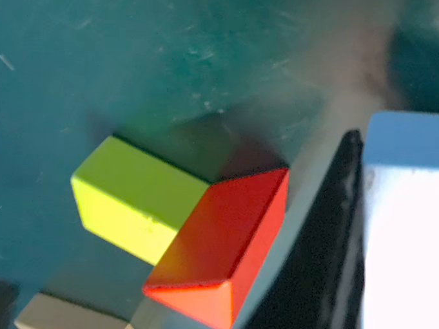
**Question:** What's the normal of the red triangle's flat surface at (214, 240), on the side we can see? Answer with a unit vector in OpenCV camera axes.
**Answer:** (-0.52, -0.66, -0.54)

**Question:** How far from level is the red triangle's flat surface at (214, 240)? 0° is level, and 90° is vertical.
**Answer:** 87 degrees

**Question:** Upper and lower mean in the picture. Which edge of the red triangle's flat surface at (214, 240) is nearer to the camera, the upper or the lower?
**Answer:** The lower edge

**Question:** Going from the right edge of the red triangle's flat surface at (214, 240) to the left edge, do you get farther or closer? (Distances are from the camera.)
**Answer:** Farther

